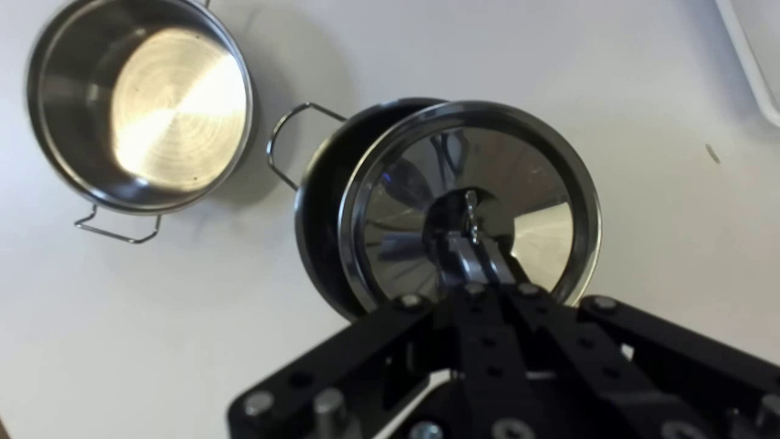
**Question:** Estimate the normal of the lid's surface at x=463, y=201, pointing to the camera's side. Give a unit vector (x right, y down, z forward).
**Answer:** [-0.06, 0.11, -0.99]

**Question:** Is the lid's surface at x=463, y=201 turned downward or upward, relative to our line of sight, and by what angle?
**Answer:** down by 4°

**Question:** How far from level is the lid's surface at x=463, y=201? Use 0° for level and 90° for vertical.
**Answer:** 4°

